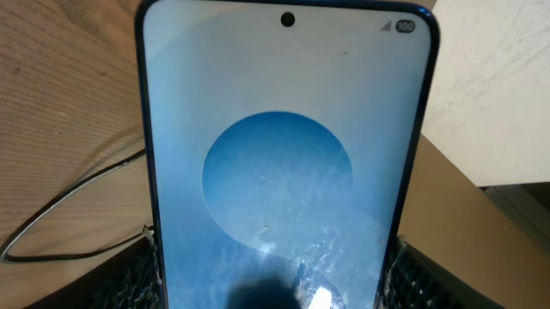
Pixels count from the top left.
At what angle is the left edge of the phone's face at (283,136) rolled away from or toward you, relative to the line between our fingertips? 1 degree away.
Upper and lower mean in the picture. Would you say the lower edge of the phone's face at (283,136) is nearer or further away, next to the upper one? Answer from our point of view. Further away.
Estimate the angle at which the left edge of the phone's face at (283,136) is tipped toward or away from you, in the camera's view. 0 degrees.
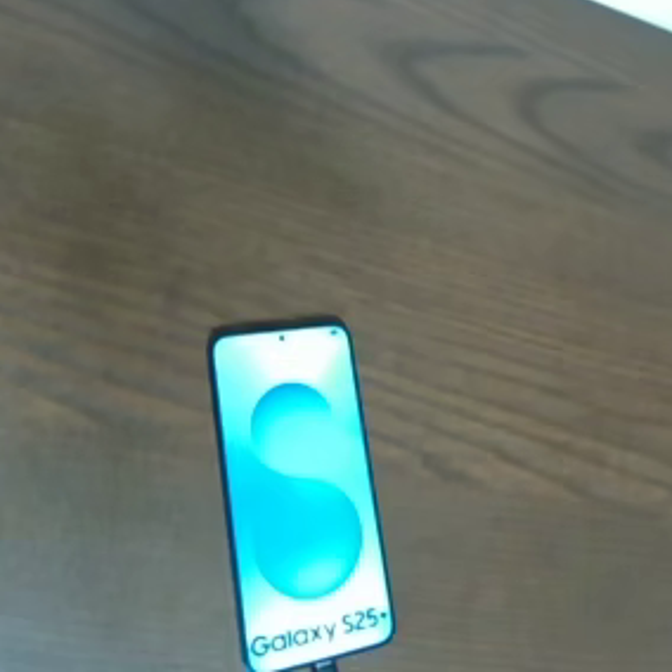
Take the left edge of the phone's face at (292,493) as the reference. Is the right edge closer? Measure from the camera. No.
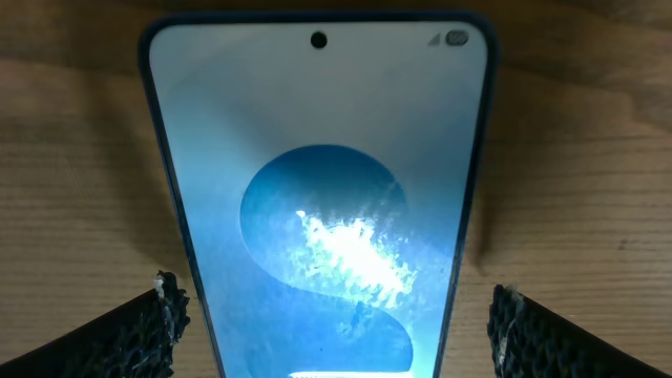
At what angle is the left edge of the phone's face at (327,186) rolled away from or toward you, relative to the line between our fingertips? 3 degrees toward.
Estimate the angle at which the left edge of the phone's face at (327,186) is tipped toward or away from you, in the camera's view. 1 degree toward.
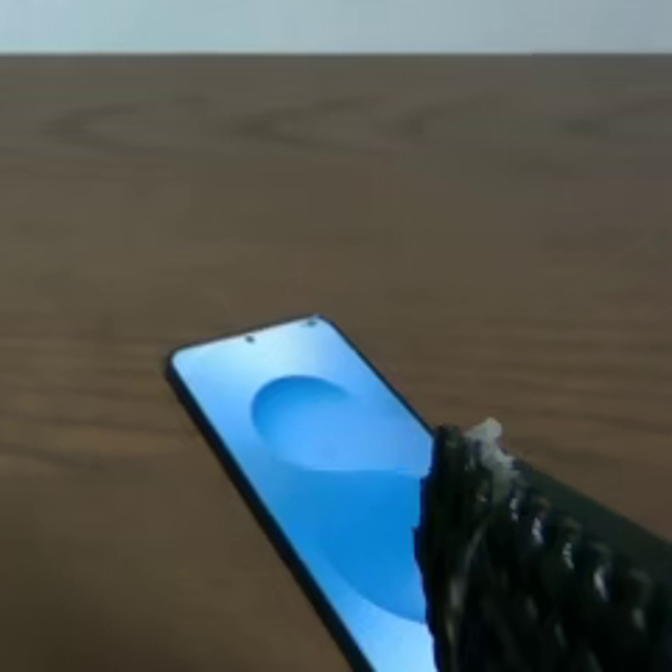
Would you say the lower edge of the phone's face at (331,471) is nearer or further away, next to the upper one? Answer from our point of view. Nearer.
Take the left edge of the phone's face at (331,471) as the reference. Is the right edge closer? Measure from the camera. No.
